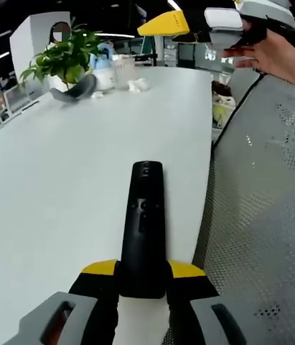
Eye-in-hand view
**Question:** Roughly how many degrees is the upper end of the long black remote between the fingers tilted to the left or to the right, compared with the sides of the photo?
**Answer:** 3 degrees right.

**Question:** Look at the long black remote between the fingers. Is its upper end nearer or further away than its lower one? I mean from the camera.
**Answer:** Further away.

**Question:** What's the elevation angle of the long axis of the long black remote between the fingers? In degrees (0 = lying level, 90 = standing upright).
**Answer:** 6 degrees.

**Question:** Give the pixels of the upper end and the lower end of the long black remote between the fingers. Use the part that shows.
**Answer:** x=148, y=161 and x=140, y=298

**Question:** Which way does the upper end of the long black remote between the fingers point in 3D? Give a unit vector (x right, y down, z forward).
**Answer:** x=0.05, y=-0.79, z=0.62

